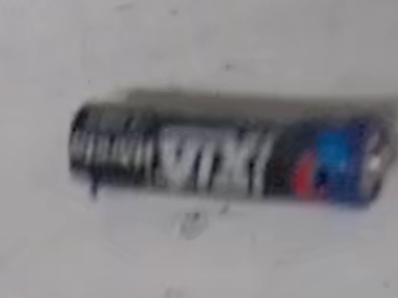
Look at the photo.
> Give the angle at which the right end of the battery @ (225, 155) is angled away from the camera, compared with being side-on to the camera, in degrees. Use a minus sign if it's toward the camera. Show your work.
Ends: right (386, 169); left (68, 142)
Axis, left to right (right, down, forward): (0.83, 0.09, -0.56)
Result: -33
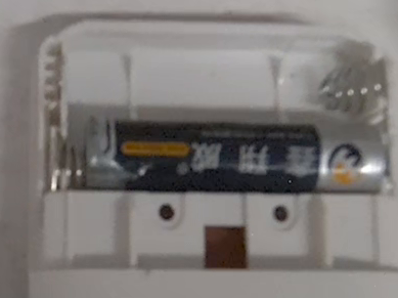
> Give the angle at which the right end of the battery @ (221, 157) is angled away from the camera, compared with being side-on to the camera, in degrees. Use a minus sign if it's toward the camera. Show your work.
Ends: right (388, 158); left (68, 157)
Axis, left to right (right, down, forward): (0.97, 0.02, 0.25)
Result: 17
